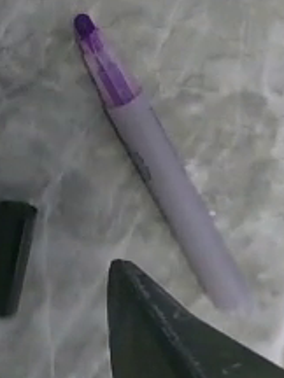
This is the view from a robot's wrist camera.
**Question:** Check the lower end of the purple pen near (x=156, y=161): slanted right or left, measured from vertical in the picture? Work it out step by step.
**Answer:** Ends: lower (x=239, y=309); upper (x=74, y=17)
Result: right

